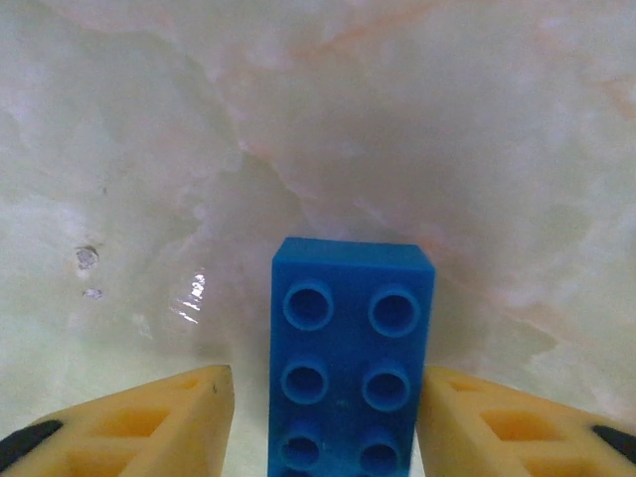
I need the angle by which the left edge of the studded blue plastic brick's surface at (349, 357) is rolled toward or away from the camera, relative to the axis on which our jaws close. 2° away
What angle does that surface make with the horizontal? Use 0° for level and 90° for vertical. 1°
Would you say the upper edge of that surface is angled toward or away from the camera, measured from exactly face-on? toward
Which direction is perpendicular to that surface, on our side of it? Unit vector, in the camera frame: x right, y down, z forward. (-0.05, 0.20, -0.98)
